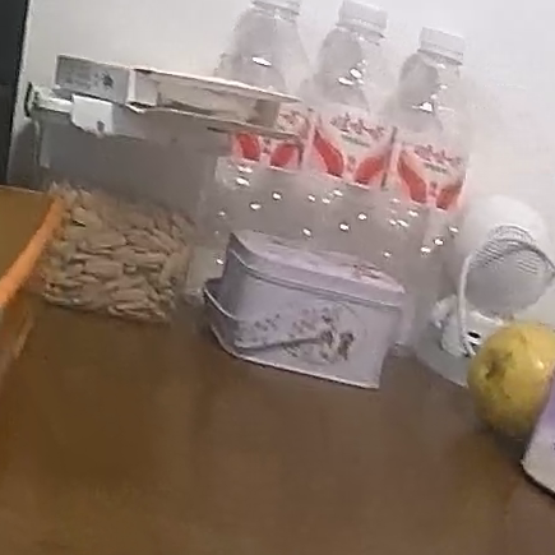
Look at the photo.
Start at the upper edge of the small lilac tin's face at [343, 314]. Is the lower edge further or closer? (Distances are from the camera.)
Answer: Further
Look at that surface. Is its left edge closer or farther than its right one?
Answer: Closer
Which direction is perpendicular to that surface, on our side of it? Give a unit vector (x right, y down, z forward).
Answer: (0.28, 0.20, -0.94)
